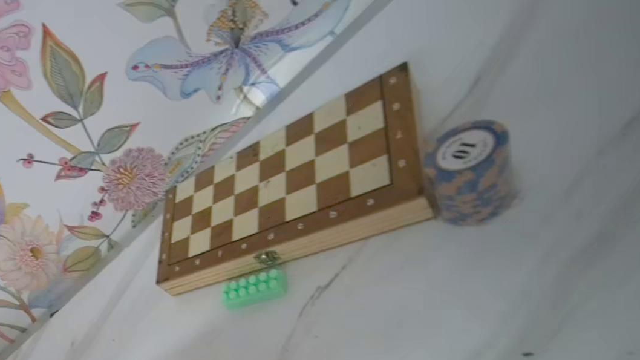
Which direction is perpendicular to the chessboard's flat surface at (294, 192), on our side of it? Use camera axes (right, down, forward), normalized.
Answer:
(-0.39, -0.55, -0.74)
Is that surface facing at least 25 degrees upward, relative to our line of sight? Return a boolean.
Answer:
true
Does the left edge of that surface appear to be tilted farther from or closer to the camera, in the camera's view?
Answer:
farther
